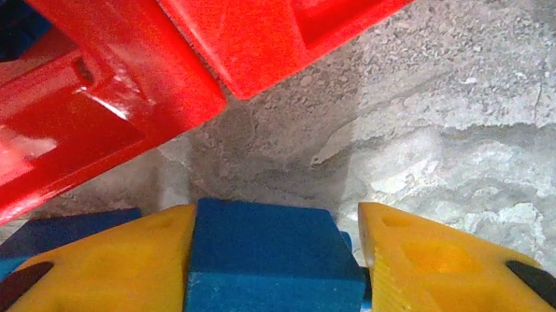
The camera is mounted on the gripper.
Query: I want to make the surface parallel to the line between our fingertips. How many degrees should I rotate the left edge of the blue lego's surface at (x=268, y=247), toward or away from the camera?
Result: turn it away from the camera by 7 deg
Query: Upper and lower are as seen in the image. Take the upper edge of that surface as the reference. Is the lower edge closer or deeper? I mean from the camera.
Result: closer
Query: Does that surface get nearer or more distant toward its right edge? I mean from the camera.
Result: more distant
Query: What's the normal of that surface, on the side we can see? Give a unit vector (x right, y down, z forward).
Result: (0.12, -0.94, -0.32)
